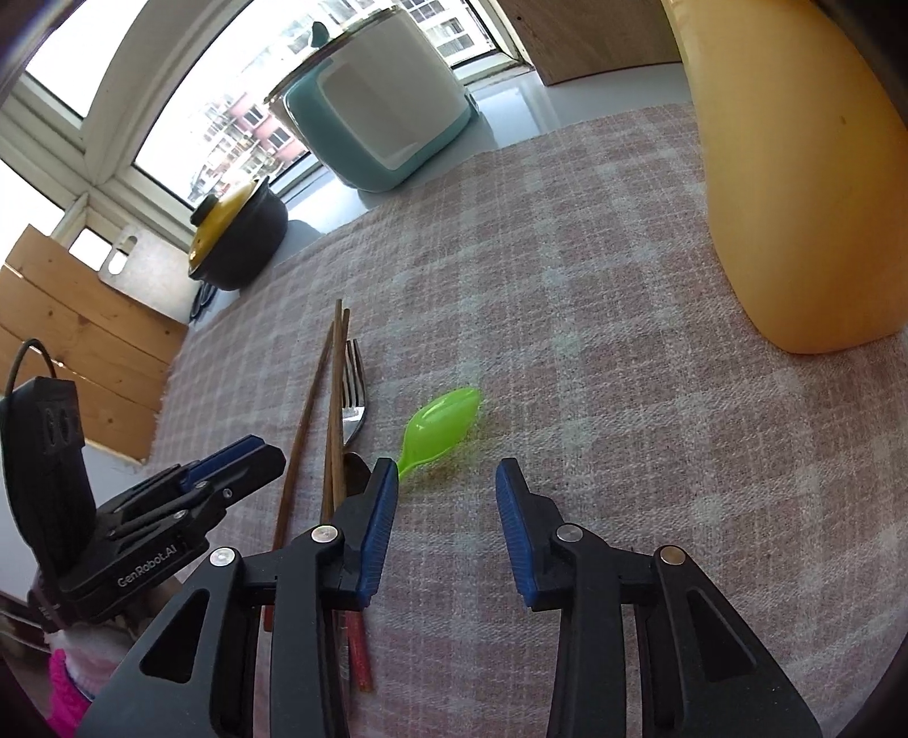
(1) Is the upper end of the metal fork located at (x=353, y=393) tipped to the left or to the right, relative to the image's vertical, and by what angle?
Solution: 0 degrees.
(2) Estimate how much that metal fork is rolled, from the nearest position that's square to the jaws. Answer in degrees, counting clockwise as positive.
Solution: -3
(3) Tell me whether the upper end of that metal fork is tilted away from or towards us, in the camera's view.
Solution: Away from us.
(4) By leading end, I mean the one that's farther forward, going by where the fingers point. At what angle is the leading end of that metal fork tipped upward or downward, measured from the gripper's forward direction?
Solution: Upward by 62 degrees.
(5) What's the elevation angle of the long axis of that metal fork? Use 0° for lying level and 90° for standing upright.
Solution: 12 degrees.
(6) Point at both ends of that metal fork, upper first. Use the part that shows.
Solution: (x=354, y=339) and (x=353, y=448)
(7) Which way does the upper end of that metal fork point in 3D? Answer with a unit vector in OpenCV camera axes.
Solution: x=-0.05, y=-0.97, z=0.25
